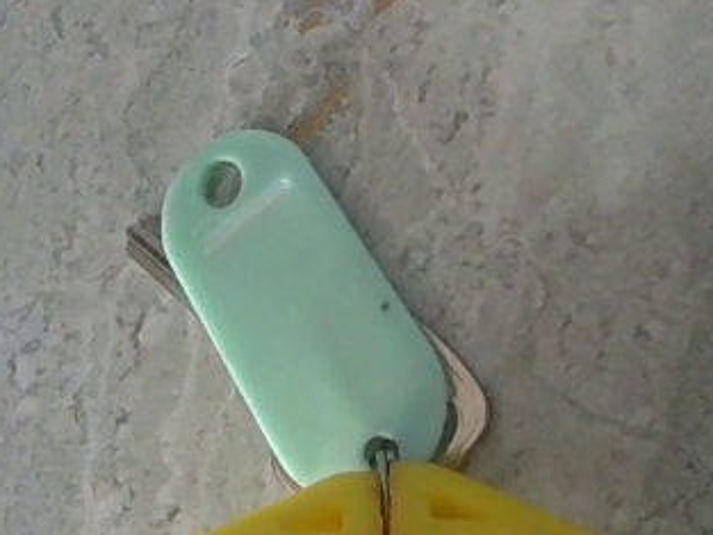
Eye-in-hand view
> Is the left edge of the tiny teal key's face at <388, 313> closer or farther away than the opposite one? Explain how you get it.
Normal (right, down, forward): [-0.27, -0.15, -0.95]
Result: farther away
